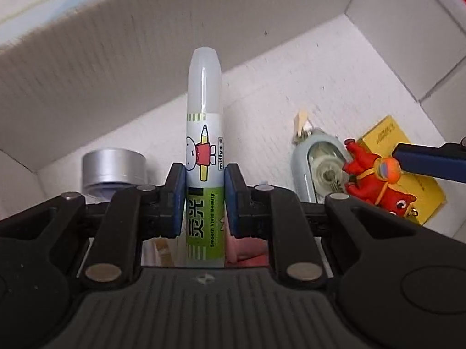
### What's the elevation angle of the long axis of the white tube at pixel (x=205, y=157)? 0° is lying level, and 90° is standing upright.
7°

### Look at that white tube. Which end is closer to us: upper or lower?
the lower end

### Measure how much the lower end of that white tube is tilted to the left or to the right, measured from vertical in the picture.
1° to the right

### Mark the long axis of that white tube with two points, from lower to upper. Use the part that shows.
(x=207, y=267) and (x=202, y=47)

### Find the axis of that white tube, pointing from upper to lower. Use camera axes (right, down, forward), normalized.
x=0.04, y=0.99, z=-0.12

